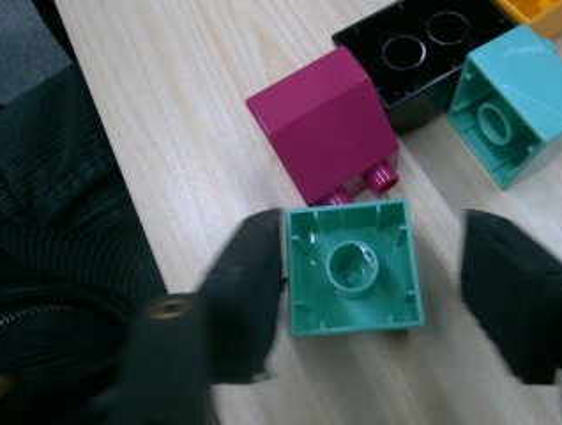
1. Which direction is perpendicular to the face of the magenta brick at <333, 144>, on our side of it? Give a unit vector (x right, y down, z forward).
(0.15, 0.34, -0.93)
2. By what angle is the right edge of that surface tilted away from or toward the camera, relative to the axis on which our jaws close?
away from the camera by 17°
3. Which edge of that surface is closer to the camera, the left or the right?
the left edge
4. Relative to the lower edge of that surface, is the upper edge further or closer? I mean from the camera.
closer
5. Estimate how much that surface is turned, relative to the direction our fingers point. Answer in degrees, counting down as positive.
3
